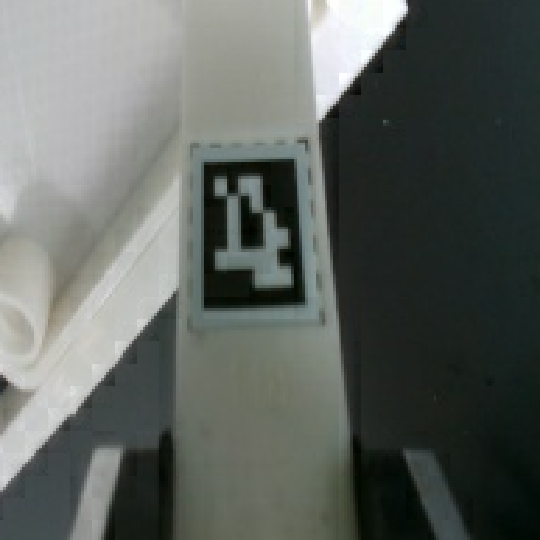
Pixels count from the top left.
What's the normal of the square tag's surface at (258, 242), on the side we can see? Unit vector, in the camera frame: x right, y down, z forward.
[0.06, -0.40, -0.91]

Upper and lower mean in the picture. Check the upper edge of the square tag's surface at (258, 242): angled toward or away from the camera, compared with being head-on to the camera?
Away.

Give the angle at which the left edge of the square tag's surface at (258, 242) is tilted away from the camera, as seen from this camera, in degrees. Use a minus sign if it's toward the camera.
-2

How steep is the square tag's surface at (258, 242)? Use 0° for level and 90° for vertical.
70°.

